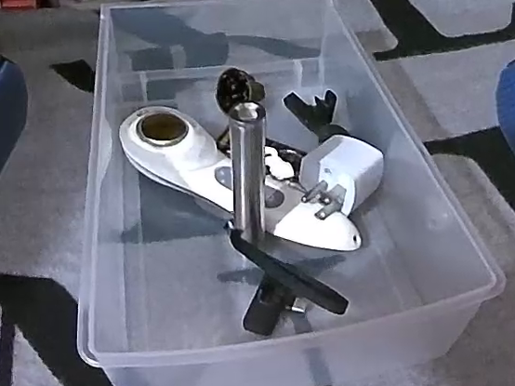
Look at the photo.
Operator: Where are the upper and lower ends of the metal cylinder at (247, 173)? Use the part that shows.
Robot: (245, 102) and (250, 243)
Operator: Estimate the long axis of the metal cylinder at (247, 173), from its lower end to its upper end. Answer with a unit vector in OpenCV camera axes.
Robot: x=-0.01, y=-0.66, z=-0.75
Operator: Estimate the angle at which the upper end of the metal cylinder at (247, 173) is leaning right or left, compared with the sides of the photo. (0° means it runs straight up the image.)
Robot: Left by 2°
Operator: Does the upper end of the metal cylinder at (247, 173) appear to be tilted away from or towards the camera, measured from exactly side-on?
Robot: Towards the camera
